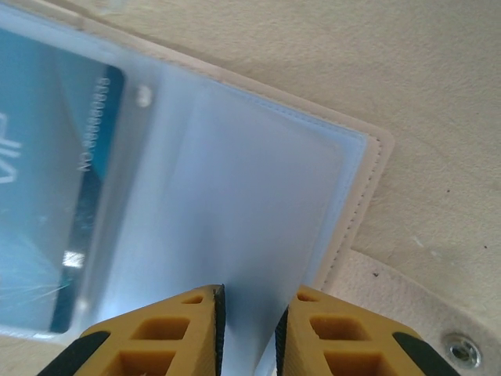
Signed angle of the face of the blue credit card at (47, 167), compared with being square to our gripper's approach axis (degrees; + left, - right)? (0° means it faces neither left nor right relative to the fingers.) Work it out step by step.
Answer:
Normal (right, down, forward): (0.13, 0.22, -0.97)
Fingers: (0.01, -0.46, 0.89)
Result: -8
